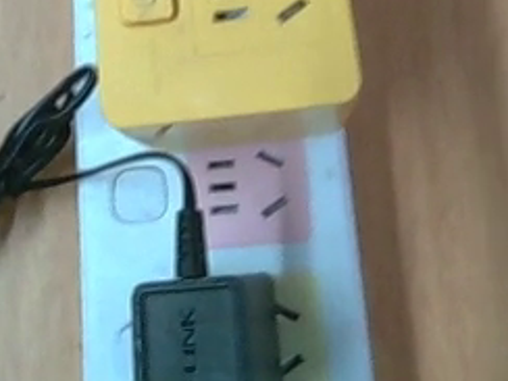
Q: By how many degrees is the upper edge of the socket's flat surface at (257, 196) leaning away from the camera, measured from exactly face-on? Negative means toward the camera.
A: 3
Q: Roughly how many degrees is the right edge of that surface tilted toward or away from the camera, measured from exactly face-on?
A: 1° toward
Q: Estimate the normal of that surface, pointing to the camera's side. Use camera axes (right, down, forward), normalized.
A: x=-0.03, y=-0.06, z=-1.00
